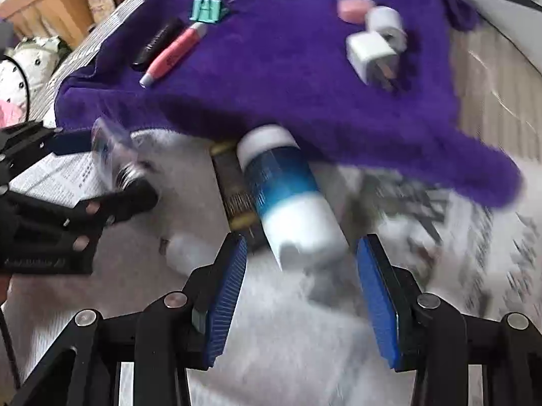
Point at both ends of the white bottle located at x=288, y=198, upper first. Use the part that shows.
x=261, y=126 and x=316, y=268
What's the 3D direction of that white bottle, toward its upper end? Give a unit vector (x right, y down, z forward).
(-0.30, -0.85, 0.43)
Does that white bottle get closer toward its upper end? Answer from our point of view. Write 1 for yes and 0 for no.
0
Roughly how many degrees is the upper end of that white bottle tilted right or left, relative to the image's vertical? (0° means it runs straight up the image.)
21 degrees left.
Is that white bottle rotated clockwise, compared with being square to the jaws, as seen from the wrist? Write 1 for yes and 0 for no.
0
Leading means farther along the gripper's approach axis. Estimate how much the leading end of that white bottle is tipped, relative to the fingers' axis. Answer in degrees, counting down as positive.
-43
